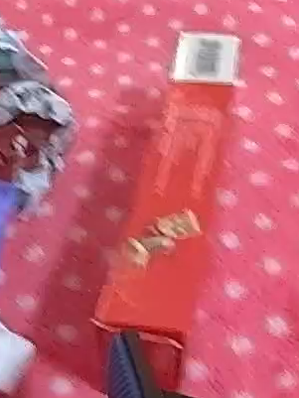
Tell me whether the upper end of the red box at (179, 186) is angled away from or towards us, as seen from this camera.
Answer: away from us
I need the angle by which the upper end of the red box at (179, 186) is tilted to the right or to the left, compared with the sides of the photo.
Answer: to the right by 15 deg
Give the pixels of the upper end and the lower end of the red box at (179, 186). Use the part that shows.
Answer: (218, 31) and (132, 341)
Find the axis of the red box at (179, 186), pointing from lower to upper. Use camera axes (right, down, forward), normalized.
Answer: (0.23, -0.71, 0.67)
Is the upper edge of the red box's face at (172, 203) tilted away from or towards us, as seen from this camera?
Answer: away from us
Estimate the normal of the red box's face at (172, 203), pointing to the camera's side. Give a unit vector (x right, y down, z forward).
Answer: (-0.07, -0.70, -0.71)
